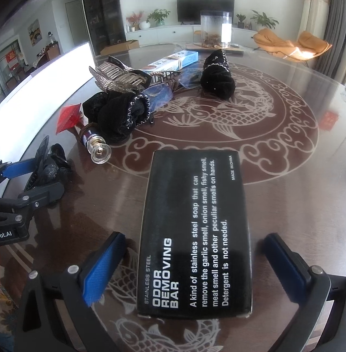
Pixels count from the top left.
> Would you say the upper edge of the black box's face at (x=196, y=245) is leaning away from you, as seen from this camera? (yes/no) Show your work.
Normal (right, down, forward): x=-0.08, y=-0.57, z=-0.82
Result: yes
